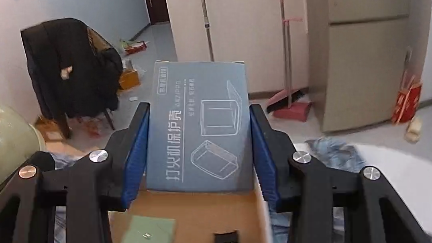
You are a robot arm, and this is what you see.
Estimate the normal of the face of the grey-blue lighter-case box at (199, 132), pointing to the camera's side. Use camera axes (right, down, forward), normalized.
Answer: (0.06, -0.26, -0.96)
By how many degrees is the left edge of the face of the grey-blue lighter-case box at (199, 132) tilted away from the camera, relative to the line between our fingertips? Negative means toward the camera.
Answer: 1
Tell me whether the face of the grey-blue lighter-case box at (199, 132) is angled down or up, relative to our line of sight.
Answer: up
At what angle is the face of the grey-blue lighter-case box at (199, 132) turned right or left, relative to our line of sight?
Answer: 0 deg
